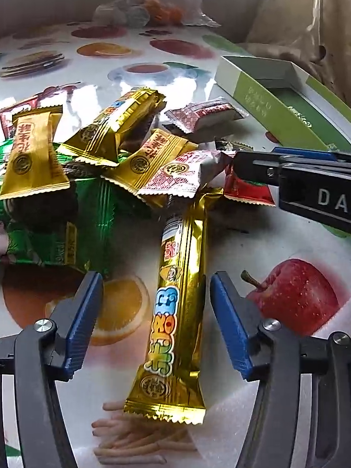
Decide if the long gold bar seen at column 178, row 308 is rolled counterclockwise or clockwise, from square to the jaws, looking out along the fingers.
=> Clockwise
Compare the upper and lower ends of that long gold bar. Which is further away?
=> Upper
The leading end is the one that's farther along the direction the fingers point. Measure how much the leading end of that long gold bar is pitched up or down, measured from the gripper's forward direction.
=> Up by 45 deg
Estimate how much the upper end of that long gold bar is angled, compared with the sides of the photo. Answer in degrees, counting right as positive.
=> 7
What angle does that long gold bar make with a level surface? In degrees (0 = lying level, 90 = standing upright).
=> 4 deg
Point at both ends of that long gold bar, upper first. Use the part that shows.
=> column 189, row 192 and column 161, row 421
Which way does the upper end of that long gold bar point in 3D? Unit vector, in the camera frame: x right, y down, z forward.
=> x=0.10, y=-0.90, z=0.43
